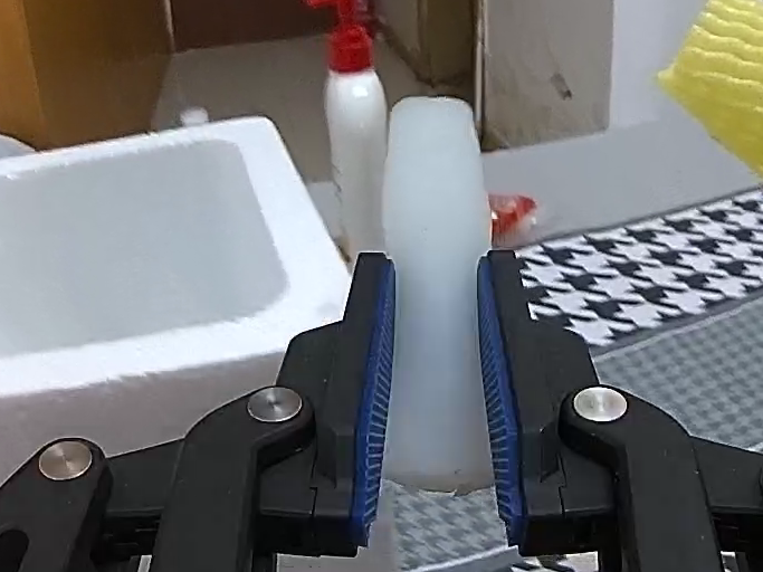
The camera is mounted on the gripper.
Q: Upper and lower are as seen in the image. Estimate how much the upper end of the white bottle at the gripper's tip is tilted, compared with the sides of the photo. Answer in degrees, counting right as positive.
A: -1
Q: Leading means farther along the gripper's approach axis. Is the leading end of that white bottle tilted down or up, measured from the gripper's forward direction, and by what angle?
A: up by 32 degrees
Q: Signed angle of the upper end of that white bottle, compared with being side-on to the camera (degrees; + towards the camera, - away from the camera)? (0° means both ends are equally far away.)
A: -28
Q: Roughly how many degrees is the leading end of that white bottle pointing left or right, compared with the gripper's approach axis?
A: 0 degrees
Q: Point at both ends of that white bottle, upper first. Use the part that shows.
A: (x=432, y=98) and (x=438, y=493)
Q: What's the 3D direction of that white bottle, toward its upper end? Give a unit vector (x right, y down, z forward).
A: x=0.03, y=-0.89, z=0.45
